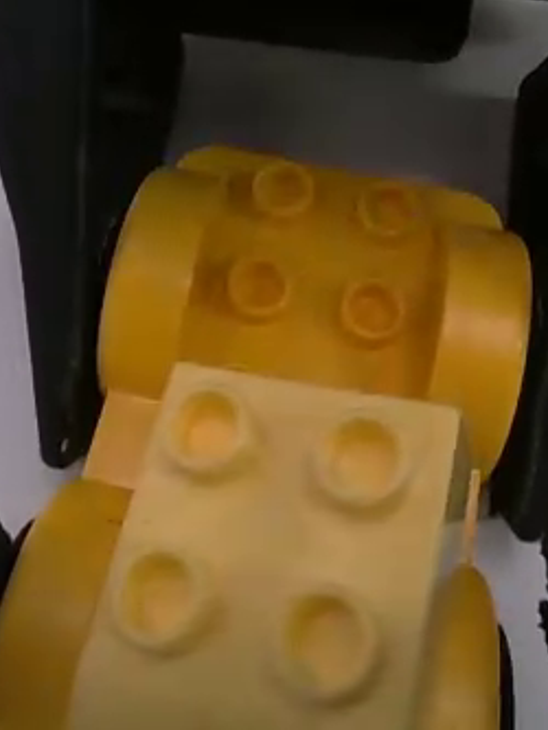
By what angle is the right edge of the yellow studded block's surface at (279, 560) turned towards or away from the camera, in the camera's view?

towards by 5 degrees

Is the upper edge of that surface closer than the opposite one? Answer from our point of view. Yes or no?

no

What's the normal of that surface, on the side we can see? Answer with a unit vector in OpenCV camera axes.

[-0.08, -0.36, -0.93]

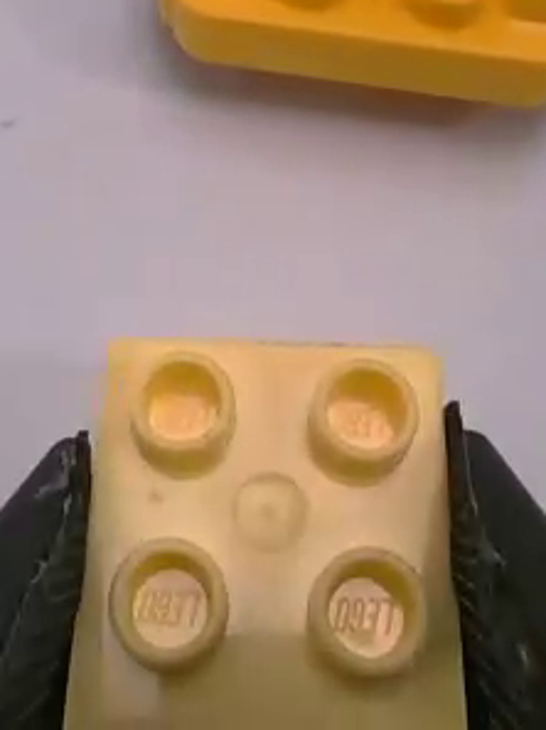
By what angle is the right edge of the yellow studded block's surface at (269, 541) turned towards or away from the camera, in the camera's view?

away by 2 degrees

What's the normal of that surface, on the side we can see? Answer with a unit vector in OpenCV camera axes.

[0.04, -0.28, -0.96]

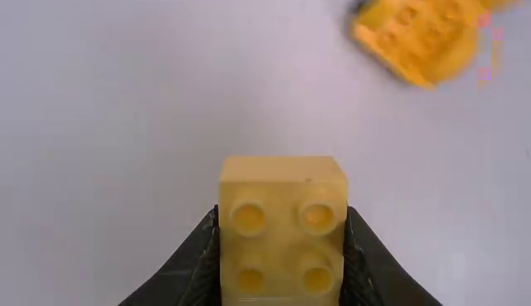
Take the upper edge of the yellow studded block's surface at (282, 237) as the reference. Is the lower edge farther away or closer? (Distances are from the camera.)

farther away

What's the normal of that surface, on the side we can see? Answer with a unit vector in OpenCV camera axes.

[-0.03, 0.18, -0.98]

